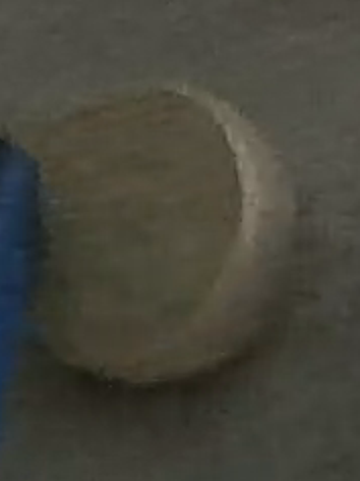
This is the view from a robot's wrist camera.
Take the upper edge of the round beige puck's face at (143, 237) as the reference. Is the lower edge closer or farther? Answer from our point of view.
Closer
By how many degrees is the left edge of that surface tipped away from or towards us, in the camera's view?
16° away from us
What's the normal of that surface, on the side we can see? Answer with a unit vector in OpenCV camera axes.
x=-0.24, y=-0.27, z=-0.93
